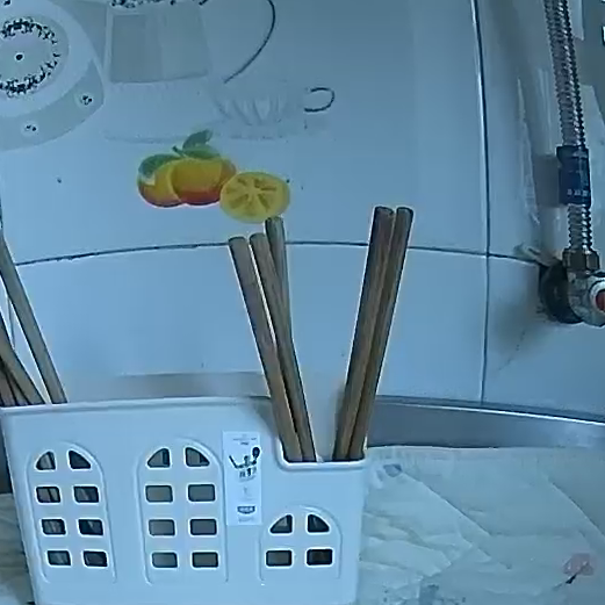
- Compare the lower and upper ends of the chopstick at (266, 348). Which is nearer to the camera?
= Upper.
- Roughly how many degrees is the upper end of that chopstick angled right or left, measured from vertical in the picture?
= 14 deg left.
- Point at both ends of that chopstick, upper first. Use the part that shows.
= (236, 235) and (293, 462)
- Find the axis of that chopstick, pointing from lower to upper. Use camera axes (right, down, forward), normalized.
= x=-0.14, y=-0.82, z=-0.56
